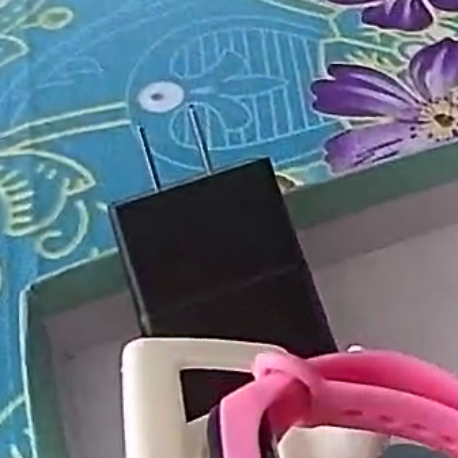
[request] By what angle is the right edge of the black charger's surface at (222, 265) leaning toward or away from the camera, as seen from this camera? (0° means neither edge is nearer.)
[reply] Away by 7 deg.
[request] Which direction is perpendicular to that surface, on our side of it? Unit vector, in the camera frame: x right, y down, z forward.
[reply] x=0.12, y=-0.02, z=-0.99
